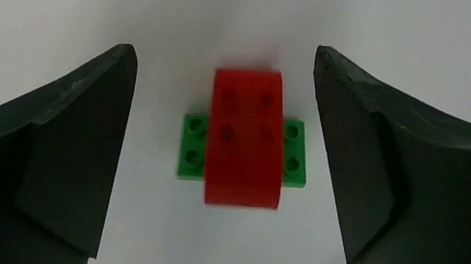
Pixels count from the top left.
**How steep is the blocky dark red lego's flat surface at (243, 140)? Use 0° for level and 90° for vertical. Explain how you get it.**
Normal (right, down, forward): [0.05, -0.13, -0.99]
Up: [-0.04, 0.58, -0.82]
Result: 43 degrees

